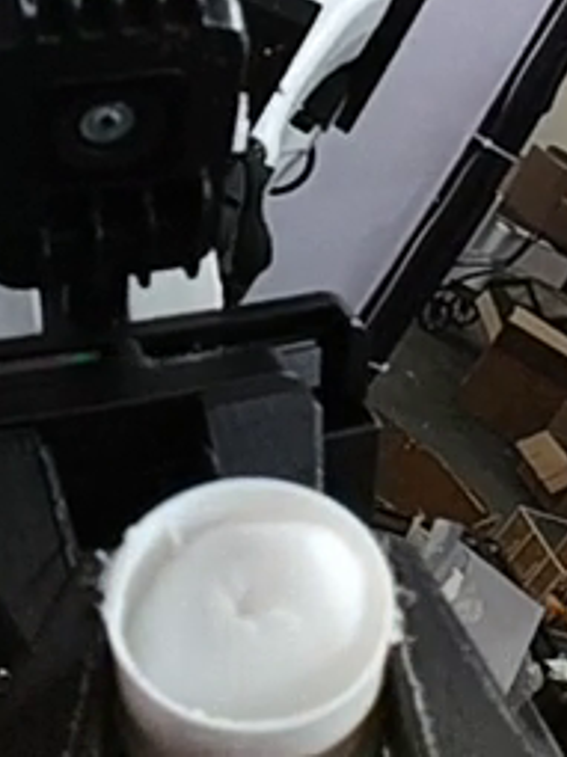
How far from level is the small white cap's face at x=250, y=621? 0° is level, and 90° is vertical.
52°
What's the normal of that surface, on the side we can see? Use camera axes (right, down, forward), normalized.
x=0.01, y=-0.34, z=-0.94
